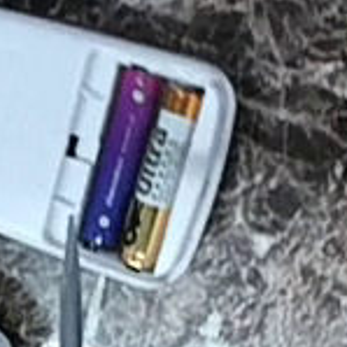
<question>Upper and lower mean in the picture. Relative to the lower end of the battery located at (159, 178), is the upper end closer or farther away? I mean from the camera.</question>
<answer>closer</answer>
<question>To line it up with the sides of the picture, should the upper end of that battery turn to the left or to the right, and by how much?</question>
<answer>turn it left by 15°</answer>
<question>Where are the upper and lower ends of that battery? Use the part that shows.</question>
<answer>(184, 87) and (134, 269)</answer>
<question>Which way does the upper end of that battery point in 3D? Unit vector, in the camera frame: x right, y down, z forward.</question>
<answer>[0.26, -0.96, -0.13]</answer>
